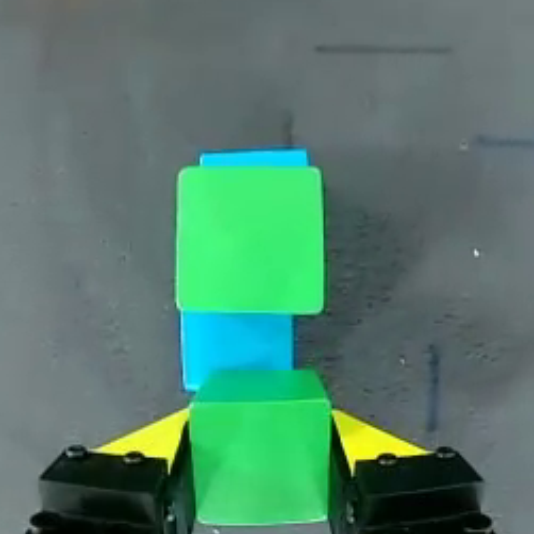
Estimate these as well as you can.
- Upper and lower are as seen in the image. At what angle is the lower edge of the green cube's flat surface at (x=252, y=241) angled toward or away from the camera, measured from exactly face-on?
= Toward by 4 degrees.
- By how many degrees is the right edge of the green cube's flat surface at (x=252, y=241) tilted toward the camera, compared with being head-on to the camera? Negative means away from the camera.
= 5
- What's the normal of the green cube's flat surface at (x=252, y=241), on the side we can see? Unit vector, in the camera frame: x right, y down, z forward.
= [-0.05, -0.01, -1.00]
